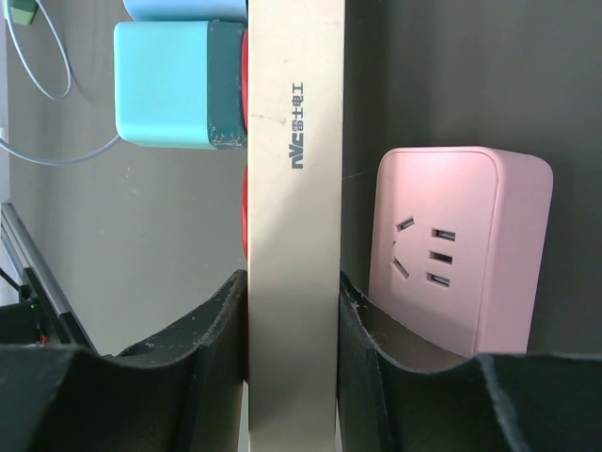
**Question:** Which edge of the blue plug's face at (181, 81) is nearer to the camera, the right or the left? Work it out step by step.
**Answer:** Normal (right, down, forward): [-0.15, 0.09, -0.98]
Result: Right

